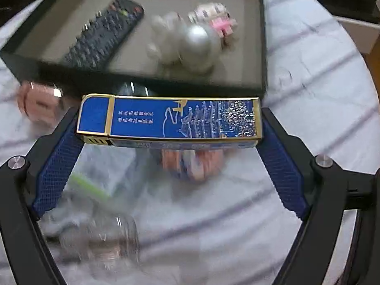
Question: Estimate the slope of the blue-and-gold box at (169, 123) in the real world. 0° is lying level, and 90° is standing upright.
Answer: 3°

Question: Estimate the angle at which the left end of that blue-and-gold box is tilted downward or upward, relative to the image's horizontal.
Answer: up by 2°

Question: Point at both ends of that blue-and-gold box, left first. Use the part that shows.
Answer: (77, 116) and (261, 123)

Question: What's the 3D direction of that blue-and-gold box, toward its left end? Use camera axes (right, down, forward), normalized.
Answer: [-1.00, -0.02, 0.00]

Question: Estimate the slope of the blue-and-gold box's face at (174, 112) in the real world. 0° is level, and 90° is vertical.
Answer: 4°

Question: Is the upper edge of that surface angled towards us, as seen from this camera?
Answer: no

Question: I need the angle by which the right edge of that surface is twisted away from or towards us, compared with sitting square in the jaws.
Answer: towards by 3°

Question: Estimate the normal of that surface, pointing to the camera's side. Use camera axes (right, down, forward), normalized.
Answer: [0.02, -0.39, -0.92]

